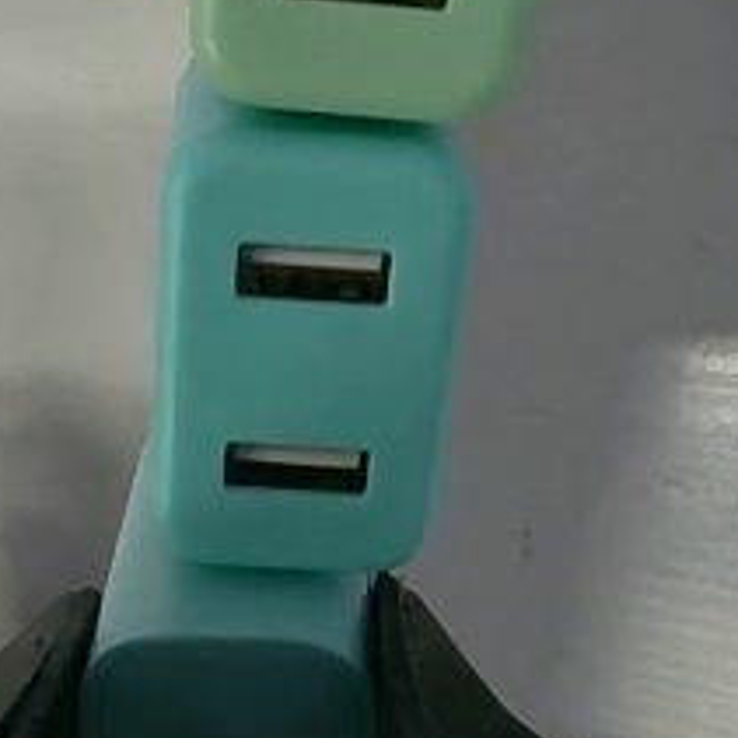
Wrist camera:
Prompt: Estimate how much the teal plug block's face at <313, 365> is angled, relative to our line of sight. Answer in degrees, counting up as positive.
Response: -26

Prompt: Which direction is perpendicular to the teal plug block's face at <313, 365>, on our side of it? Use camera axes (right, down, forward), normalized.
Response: [0.02, 0.44, -0.90]

